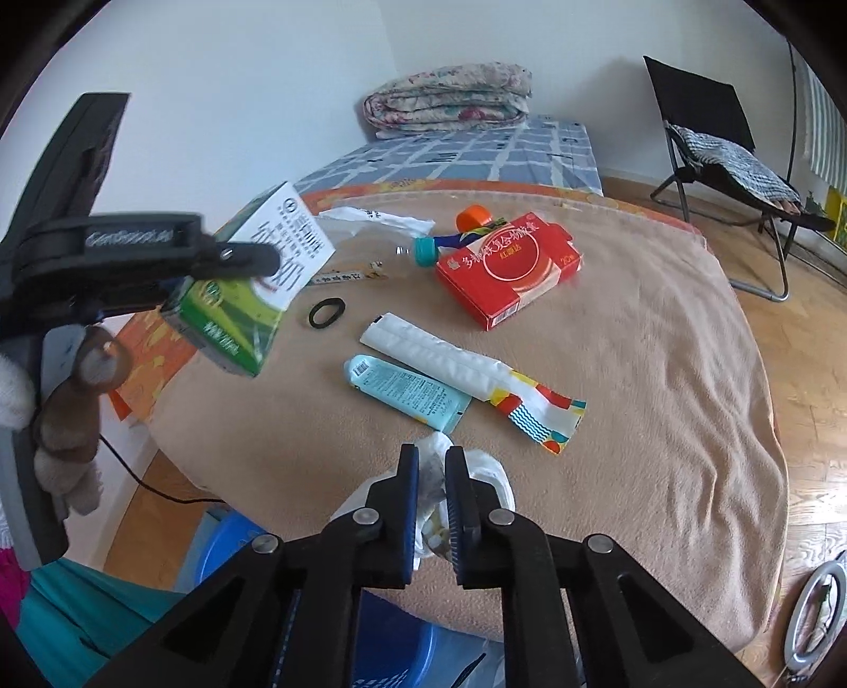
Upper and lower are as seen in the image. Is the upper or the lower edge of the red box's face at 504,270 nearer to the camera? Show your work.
Normal (right, down, forward): [-0.03, -0.43, -0.90]
Result: The lower edge
